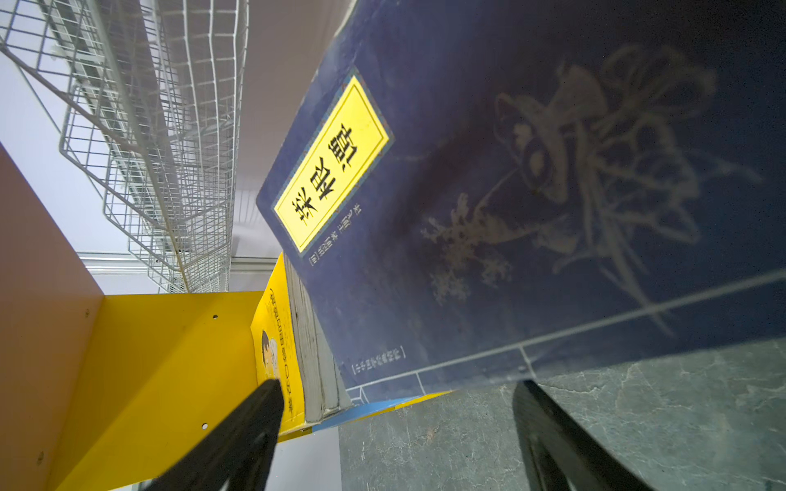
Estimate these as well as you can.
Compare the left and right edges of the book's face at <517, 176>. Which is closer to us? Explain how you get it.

Normal (right, down, forward): x=-0.70, y=0.17, z=-0.70
Result: Right.

